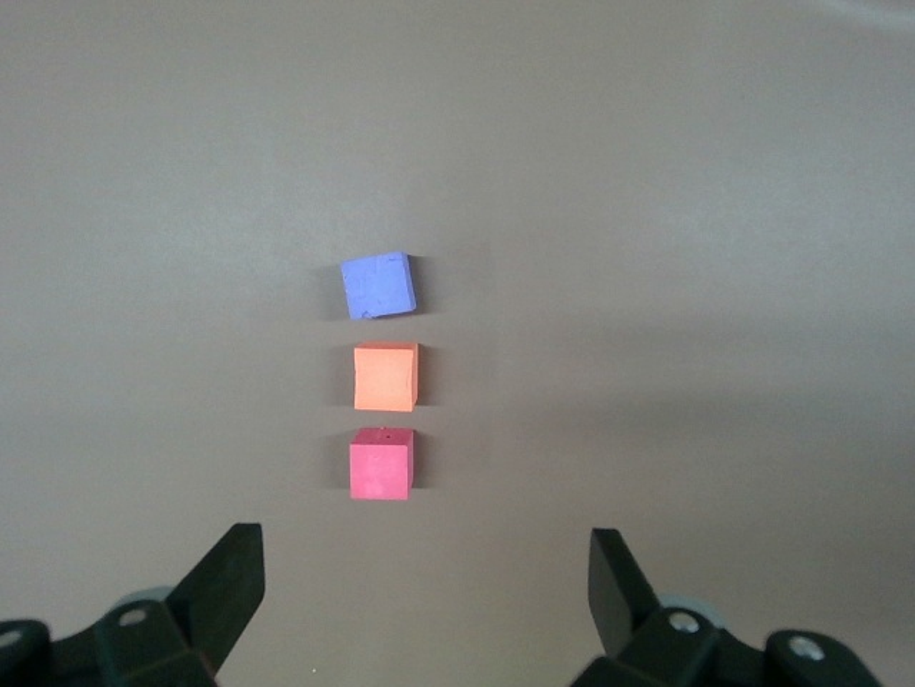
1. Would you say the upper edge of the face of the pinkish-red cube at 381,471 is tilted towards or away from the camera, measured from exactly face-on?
Towards
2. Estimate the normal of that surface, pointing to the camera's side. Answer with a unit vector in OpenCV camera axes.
[-0.04, 0.14, -0.99]
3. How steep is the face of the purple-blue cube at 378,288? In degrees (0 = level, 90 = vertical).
2°
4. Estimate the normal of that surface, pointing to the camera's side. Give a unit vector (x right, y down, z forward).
[0.00, 0.15, -0.99]
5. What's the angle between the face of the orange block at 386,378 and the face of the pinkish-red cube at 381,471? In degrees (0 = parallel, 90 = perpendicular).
2°
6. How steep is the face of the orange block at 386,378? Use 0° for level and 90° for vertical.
1°
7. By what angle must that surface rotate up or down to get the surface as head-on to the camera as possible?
Turn it up by 10°
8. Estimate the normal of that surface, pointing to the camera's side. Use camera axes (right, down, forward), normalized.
[0.00, 0.11, -0.99]
